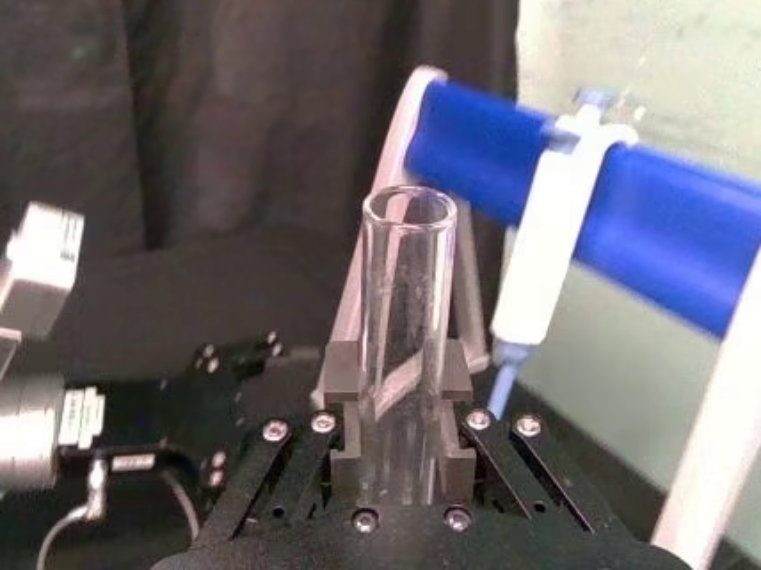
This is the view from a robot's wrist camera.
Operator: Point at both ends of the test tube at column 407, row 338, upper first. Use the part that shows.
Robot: column 417, row 186 and column 395, row 506
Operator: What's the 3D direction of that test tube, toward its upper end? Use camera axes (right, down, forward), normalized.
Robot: (0.05, -0.87, -0.49)
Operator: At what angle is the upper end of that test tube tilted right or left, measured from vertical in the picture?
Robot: Right by 4 degrees
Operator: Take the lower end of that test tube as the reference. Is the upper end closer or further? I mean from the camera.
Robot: Closer
